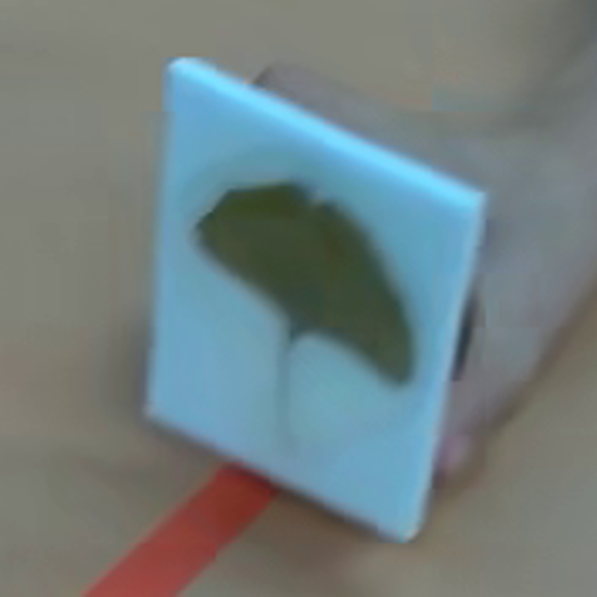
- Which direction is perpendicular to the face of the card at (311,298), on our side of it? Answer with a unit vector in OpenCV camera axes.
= (-0.51, 0.42, -0.75)
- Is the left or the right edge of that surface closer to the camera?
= the right edge
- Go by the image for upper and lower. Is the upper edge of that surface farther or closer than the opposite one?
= closer
